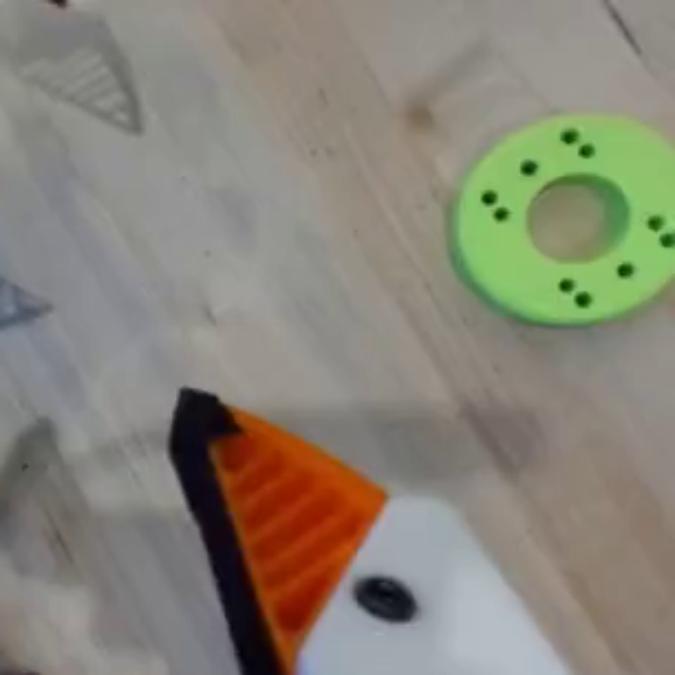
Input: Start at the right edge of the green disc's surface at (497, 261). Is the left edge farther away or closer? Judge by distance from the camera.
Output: Closer
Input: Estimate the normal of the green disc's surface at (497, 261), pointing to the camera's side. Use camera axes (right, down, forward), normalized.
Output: (0.11, -0.03, -0.99)
